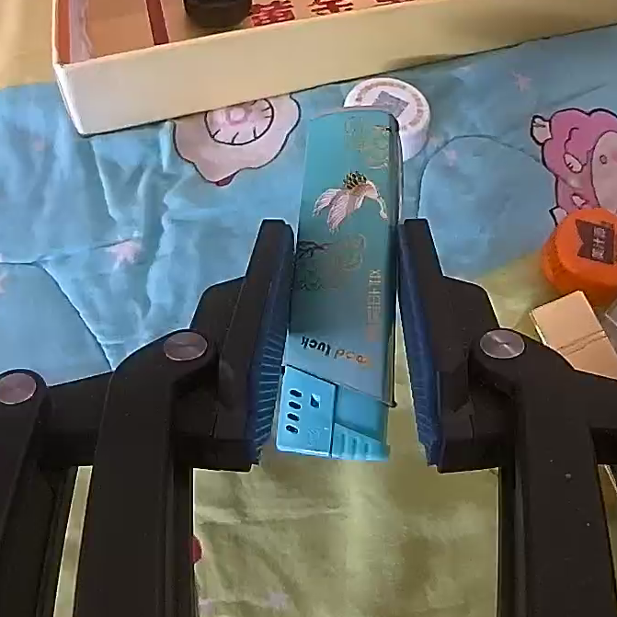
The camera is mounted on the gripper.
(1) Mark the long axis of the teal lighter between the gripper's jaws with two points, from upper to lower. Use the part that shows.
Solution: (355,108) and (328,457)
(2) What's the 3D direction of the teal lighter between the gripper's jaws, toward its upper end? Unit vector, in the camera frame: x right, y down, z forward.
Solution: [0.10, -0.97, 0.20]
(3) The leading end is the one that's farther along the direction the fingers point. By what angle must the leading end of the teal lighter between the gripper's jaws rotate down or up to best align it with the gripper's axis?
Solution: turn it down by 41 degrees
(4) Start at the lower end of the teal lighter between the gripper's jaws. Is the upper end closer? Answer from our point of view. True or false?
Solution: false
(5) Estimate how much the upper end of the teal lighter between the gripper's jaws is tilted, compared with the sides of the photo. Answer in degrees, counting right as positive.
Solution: 5
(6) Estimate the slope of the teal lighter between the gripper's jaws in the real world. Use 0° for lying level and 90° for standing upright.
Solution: 12 degrees
